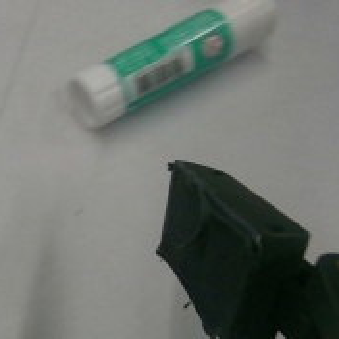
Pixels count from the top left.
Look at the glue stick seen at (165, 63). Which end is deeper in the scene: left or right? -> Right
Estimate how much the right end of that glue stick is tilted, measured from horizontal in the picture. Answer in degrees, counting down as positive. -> -25
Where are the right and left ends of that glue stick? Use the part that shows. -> (277, 12) and (73, 106)
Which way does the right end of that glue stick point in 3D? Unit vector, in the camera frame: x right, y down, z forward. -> (0.80, -0.40, 0.44)
